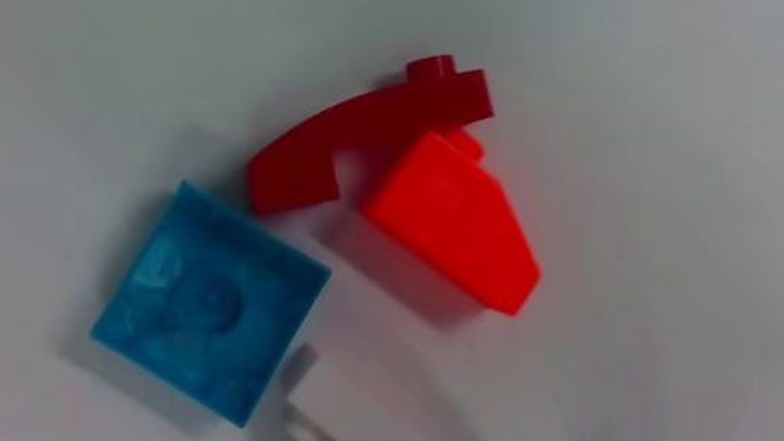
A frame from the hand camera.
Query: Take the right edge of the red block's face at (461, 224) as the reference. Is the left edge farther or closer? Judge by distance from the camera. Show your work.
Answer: Normal (right, down, forward): x=0.20, y=0.06, z=-0.98
Result: Closer
